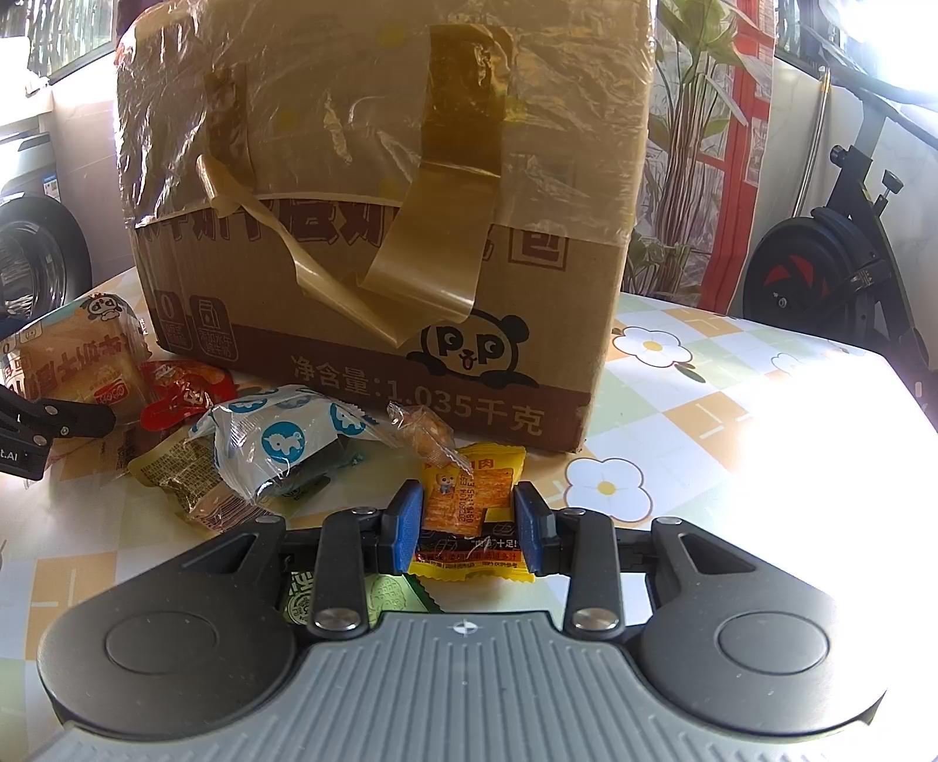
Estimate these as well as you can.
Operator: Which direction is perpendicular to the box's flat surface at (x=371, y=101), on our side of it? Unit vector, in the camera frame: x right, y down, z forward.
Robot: x=-0.30, y=0.55, z=-0.78
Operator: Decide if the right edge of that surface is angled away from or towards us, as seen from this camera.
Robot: towards us
